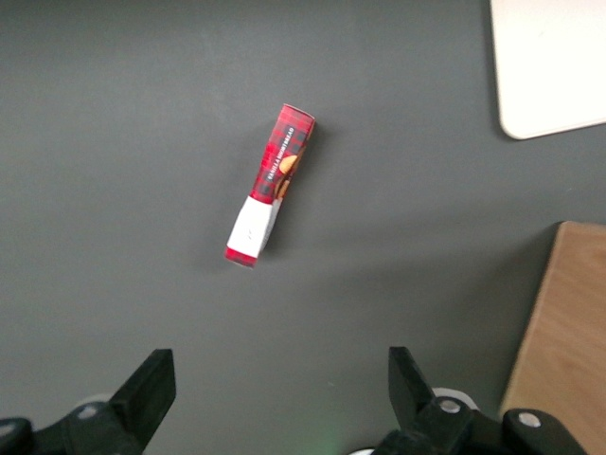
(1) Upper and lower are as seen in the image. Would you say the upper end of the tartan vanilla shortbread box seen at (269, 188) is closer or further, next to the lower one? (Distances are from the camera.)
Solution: closer
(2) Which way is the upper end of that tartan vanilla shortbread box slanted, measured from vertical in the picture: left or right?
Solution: right
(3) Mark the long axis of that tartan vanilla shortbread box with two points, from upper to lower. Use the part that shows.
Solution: (300, 110) and (239, 263)
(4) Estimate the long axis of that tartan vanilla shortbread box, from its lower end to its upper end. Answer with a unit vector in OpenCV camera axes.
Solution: x=0.39, y=-0.89, z=-0.22
